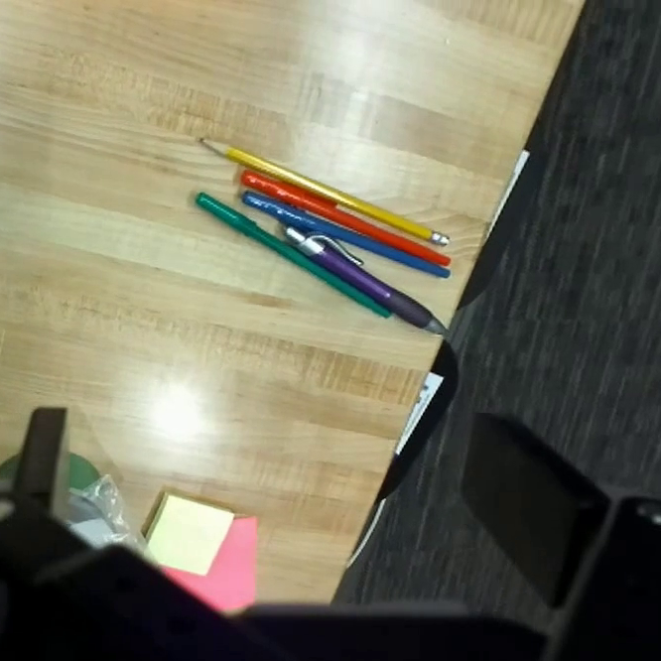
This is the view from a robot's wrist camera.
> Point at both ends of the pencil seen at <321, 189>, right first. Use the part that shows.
<448, 242> and <199, 139>
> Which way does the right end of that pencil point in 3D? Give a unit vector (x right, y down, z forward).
(0.81, 0.30, 0.50)
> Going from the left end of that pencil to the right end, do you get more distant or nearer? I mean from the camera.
More distant.
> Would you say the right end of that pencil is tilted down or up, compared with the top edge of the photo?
Down.
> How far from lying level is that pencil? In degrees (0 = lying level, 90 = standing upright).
0 degrees.
